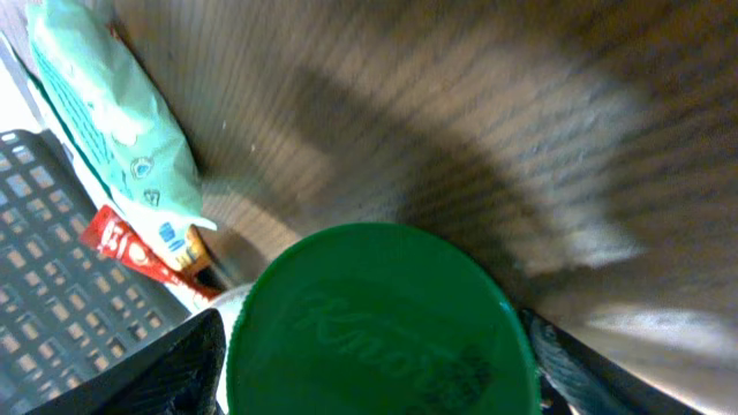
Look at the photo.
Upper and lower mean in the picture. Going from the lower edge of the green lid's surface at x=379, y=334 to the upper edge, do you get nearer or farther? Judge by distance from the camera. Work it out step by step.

Normal (right, down, forward): [0.01, -0.46, -0.89]
Result: Farther.

